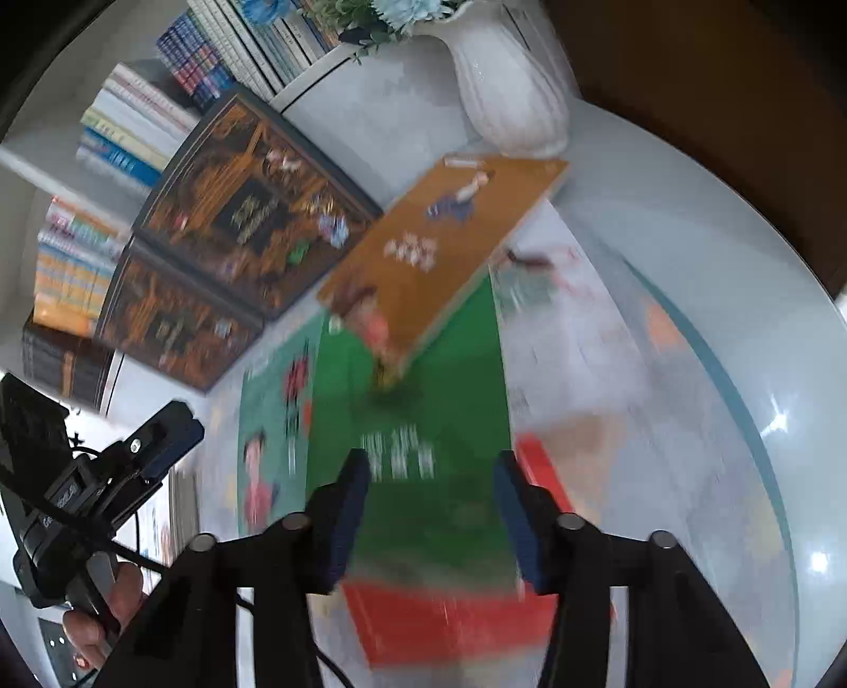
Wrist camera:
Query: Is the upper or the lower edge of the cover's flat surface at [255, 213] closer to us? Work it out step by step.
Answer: Normal (right, down, forward): (0.24, 0.70, -0.67)
Result: upper
